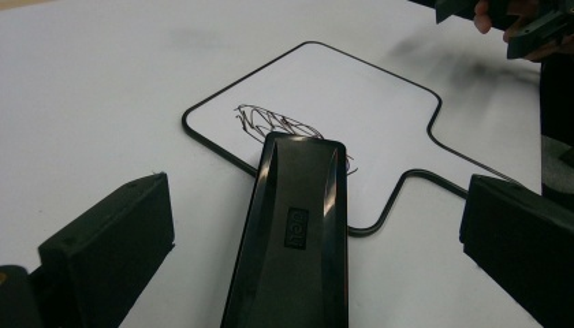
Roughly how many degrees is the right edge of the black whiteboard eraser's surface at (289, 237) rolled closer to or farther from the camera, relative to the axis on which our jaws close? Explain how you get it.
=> Normal (right, down, forward): (0.15, -0.64, -0.75)
Line between the fingertips: (1.00, 0.00, -0.01)
Result: farther by 9°
